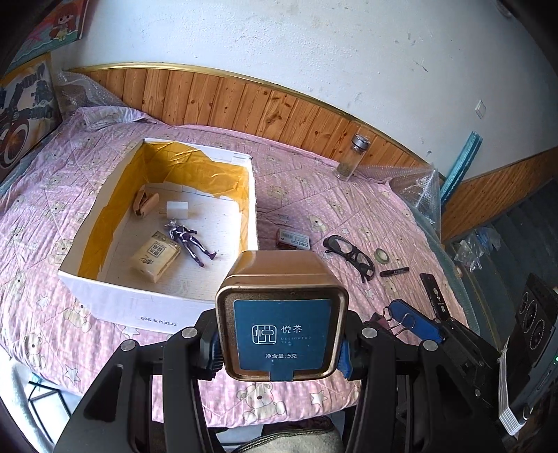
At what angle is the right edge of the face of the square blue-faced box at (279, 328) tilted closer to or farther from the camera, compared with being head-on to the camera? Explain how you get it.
Normal (right, down, forward): [0.01, 0.06, -1.00]
Result: 1 deg farther from the camera

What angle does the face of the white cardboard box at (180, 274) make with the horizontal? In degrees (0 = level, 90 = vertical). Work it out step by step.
Normal (right, down, forward): [0.35, -0.67, -0.65]
Up: [0.34, -0.68, -0.65]
Result: 0 deg

